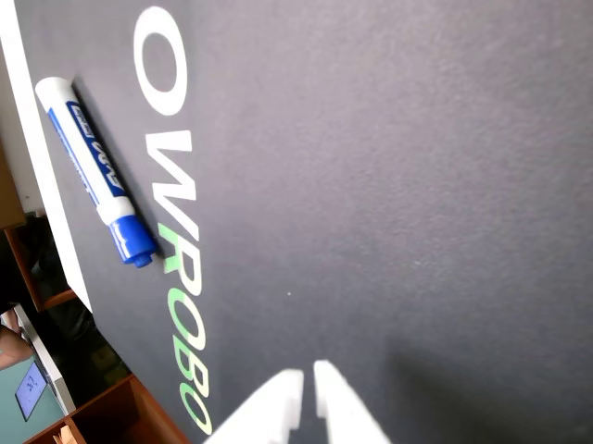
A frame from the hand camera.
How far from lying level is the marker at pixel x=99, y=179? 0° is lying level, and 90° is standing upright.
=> 1 degree.
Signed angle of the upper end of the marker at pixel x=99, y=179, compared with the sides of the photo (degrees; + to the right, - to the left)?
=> -28
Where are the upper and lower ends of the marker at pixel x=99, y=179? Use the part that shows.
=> x=46, y=77 and x=146, y=264
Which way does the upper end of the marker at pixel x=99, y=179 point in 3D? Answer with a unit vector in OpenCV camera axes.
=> [-0.50, -0.87, 0.06]
